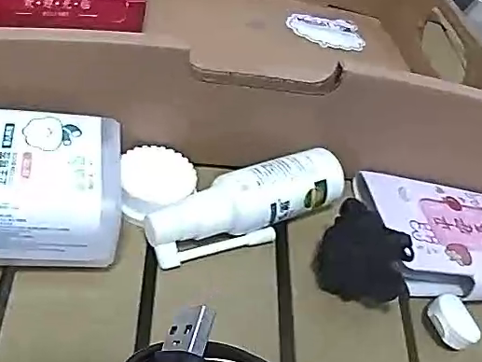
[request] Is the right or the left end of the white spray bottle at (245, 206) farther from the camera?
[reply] Right
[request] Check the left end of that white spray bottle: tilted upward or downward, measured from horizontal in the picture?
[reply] Down
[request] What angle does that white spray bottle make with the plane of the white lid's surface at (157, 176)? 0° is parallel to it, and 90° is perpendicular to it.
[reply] 11 deg
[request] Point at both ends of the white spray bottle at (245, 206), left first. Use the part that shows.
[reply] (150, 249) and (341, 163)
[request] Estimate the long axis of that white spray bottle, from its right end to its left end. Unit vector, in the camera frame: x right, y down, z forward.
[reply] [-0.85, 0.37, -0.37]
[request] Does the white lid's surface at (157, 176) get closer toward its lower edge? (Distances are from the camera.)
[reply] Yep
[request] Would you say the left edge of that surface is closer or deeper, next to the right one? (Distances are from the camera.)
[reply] Closer
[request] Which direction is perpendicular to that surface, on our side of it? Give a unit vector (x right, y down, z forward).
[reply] [0.22, -0.69, -0.69]
